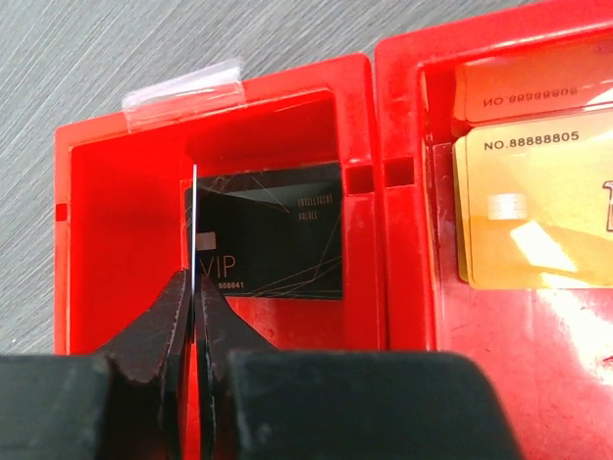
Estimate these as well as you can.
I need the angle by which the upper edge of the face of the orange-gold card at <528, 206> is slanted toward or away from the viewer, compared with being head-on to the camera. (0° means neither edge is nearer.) Away by 5 deg
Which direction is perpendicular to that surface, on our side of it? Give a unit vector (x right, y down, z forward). x=-0.23, y=-0.05, z=-0.97
